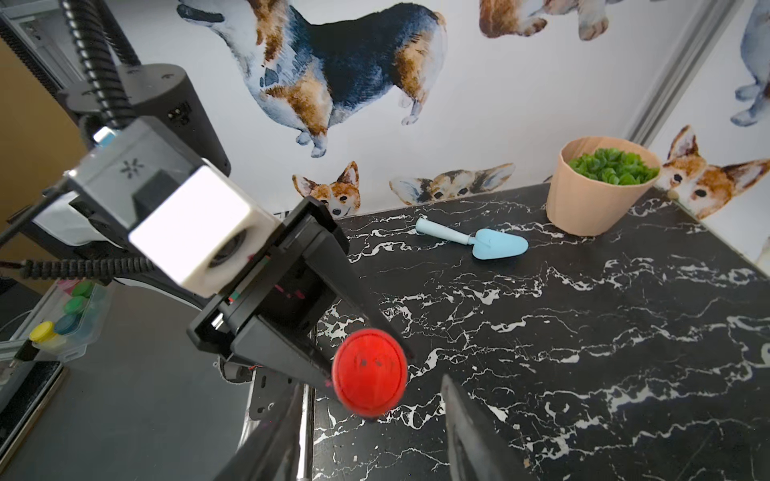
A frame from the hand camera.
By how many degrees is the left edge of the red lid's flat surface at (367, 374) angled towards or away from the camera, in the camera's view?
5° away from the camera
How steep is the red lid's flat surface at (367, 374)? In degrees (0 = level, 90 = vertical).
21°
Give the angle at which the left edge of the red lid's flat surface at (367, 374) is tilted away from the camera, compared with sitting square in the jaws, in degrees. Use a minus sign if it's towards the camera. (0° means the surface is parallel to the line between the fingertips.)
4
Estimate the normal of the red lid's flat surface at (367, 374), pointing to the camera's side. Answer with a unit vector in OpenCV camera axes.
(-0.04, -0.37, -0.93)
